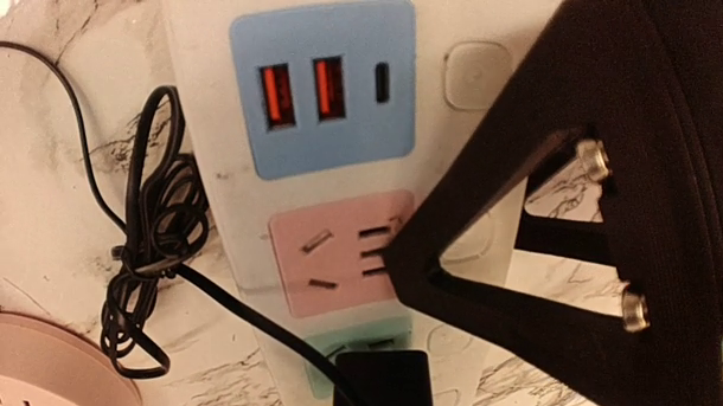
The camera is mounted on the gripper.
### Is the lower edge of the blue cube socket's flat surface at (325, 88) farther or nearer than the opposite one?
farther

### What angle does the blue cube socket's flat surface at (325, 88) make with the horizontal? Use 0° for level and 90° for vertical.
2°

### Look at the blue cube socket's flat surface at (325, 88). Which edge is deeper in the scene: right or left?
the right edge

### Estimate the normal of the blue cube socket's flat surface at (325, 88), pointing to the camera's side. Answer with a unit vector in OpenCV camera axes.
[0.24, 0.53, -0.81]

